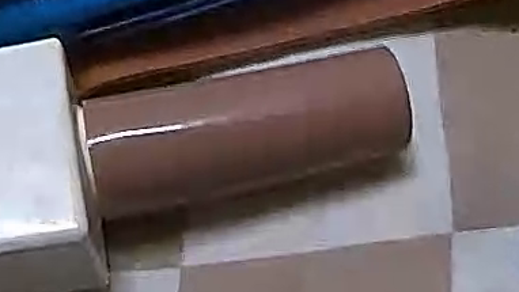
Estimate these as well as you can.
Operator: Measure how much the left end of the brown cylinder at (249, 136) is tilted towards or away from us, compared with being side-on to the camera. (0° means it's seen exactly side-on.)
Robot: 6 degrees towards.
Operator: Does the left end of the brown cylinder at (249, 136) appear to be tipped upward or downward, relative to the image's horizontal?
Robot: Down.
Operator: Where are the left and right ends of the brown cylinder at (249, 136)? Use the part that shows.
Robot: (86, 171) and (410, 96)
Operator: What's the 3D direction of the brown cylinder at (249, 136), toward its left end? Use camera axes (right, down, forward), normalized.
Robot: x=-0.97, y=0.23, z=-0.10
